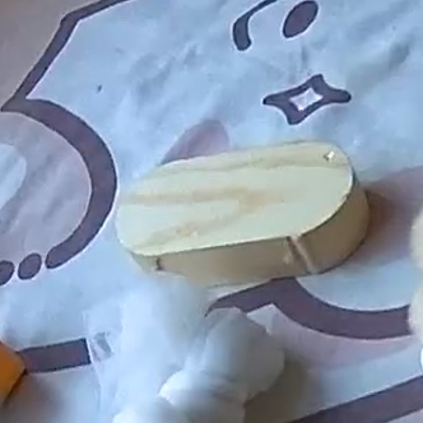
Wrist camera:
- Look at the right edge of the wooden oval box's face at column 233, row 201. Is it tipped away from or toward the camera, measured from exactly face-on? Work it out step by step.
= Normal (right, down, forward): (-0.40, -0.57, -0.72)
Result: Toward.
